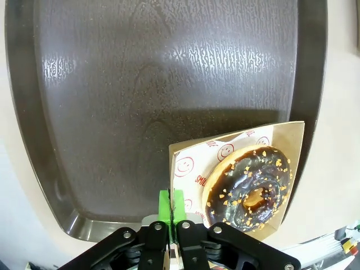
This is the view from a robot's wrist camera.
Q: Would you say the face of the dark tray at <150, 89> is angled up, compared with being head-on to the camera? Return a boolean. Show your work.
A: Normal (right, down, forward): (0.05, 0.41, -0.91)
Result: False
